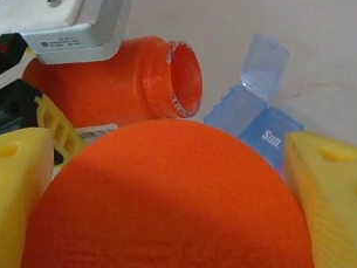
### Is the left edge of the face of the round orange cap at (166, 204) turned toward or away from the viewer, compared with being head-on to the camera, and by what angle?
1° toward

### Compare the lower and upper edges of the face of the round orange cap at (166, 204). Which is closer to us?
Lower

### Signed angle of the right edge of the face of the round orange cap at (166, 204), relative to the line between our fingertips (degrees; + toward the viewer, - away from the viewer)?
-1

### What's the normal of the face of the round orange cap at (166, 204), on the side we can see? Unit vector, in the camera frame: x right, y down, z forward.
[0.05, -0.39, -0.92]

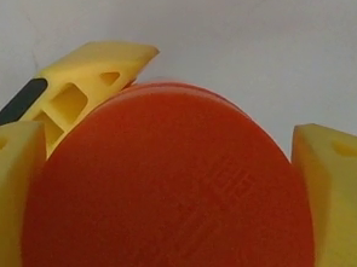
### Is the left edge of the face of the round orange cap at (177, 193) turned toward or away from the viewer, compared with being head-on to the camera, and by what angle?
0°

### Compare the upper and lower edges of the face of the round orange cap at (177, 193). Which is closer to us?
Upper

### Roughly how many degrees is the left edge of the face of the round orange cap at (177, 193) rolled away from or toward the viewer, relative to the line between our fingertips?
1° away

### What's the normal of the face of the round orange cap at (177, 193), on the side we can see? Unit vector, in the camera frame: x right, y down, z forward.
[0.00, 0.13, -0.99]

